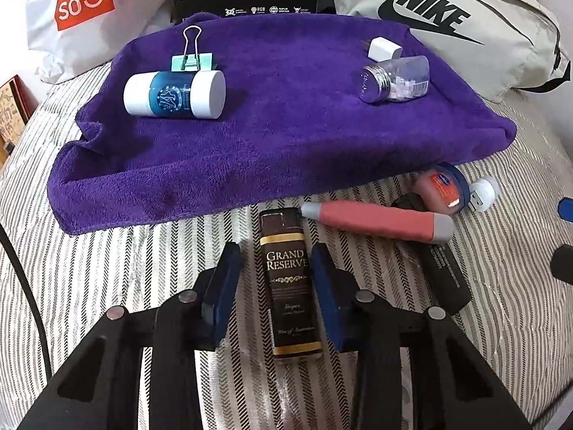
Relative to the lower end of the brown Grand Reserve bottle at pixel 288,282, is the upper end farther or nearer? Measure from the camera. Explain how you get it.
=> Ends: upper 274,208; lower 302,356
Axis, lower to upper (right, down, forward): x=-0.18, y=-0.90, z=0.40
Result: farther
